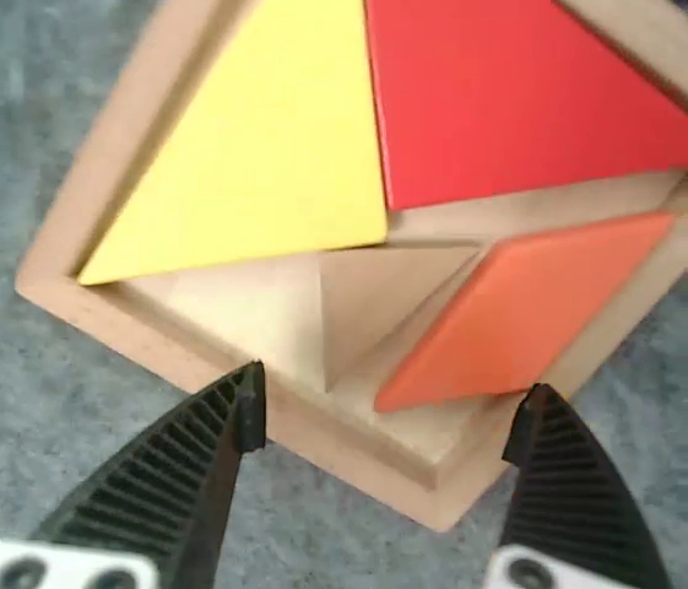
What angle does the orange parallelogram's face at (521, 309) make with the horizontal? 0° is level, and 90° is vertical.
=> 3°
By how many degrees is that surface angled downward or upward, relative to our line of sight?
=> 22° downward
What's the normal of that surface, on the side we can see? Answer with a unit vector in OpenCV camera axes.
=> (0.05, 0.34, -0.94)
